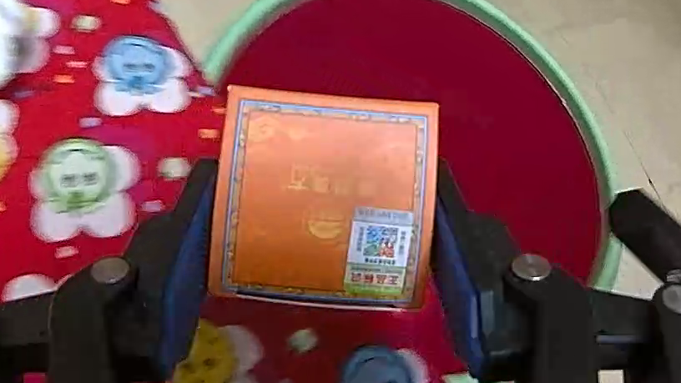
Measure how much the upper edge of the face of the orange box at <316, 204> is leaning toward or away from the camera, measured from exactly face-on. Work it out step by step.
Normal (right, down, forward): (0.05, -0.12, -0.99)
Result: 5° away from the camera
